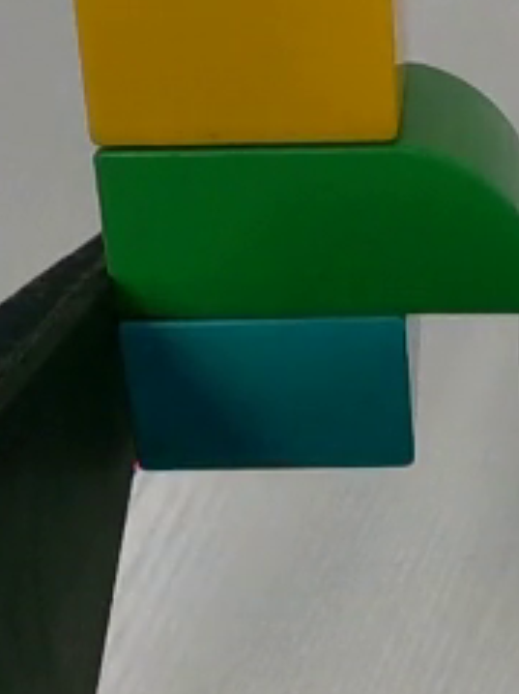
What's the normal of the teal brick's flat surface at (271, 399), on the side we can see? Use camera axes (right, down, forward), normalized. [-0.14, 0.47, -0.87]
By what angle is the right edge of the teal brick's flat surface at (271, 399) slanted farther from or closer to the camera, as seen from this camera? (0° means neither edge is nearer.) 9° closer to the camera.
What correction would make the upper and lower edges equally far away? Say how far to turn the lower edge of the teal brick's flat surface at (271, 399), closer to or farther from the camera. Turn it 31° closer to the camera.
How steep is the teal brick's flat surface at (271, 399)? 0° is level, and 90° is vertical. 33°.
